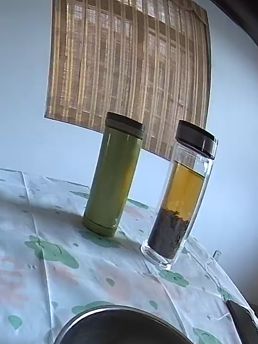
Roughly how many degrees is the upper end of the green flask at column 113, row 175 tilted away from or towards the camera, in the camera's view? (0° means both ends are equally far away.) Towards the camera by 7°.
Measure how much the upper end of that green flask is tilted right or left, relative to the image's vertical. Right by 14°.
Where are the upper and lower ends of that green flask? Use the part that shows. column 125, row 116 and column 96, row 234
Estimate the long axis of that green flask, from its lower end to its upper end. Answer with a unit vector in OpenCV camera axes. (0.32, -0.95, -0.09)
